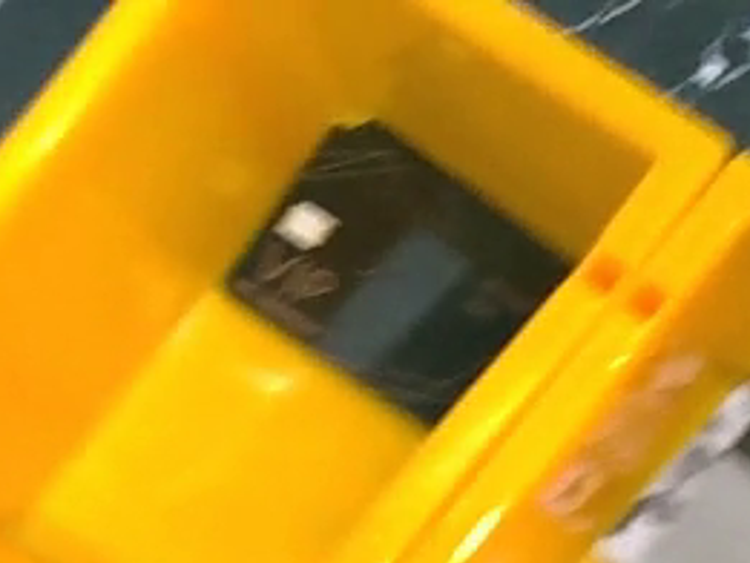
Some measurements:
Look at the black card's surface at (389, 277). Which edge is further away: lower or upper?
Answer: the upper edge
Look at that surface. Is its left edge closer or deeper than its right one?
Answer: deeper
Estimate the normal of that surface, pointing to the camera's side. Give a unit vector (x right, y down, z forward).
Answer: [-0.24, -0.38, -0.90]
